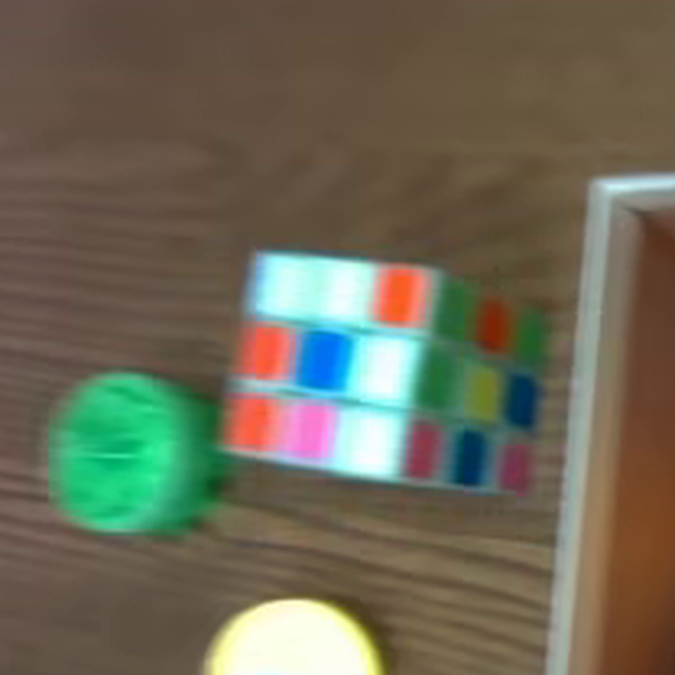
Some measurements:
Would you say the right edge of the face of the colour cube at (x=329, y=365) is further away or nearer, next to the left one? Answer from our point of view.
nearer

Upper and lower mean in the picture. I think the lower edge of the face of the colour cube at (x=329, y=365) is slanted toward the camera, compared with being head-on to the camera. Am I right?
yes

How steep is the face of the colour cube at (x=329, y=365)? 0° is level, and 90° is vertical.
1°

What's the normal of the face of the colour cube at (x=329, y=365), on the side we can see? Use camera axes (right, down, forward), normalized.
x=-0.65, y=-0.23, z=-0.72

